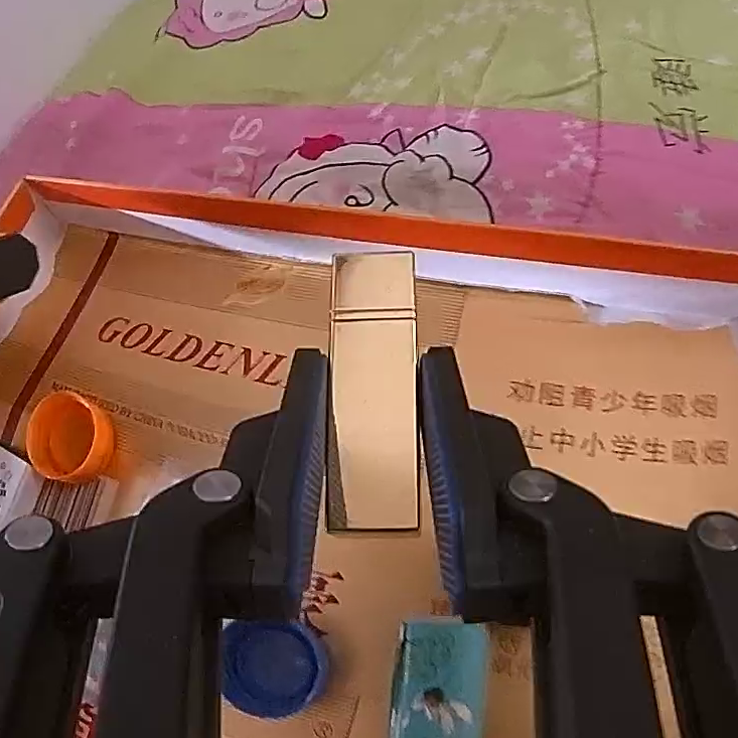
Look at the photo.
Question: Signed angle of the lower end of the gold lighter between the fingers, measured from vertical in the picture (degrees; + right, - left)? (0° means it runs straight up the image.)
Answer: -1

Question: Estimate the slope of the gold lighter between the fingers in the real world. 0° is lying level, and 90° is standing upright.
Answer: 8°

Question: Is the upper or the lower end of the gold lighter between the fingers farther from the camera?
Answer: the upper end

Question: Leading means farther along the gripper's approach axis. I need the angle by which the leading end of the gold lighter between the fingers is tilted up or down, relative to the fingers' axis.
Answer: 44° up

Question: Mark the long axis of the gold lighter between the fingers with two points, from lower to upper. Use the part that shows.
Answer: x=372, y=532 and x=378, y=251

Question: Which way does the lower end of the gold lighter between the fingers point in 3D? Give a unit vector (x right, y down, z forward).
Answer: x=-0.03, y=0.96, z=-0.28

